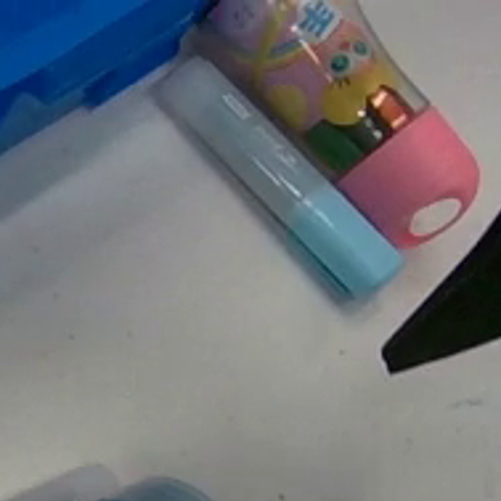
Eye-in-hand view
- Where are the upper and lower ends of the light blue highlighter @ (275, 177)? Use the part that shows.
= (171, 68) and (379, 287)
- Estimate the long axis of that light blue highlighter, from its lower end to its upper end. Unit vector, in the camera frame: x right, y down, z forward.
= (-0.67, -0.74, 0.07)
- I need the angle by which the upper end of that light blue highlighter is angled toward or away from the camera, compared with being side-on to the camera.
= Away by 6°.
